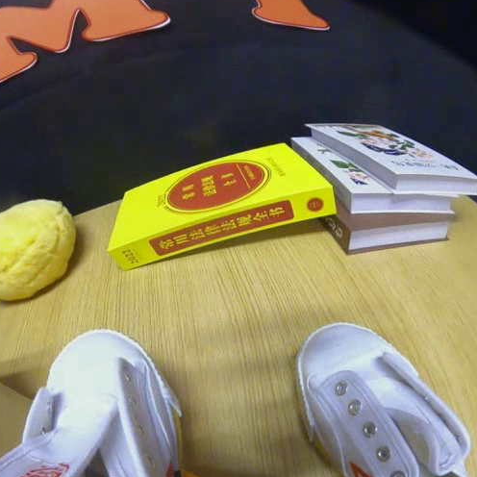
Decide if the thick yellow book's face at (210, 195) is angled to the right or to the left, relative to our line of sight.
left

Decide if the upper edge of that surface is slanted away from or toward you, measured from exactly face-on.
away

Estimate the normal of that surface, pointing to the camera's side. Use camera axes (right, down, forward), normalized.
(-0.28, -0.74, -0.61)

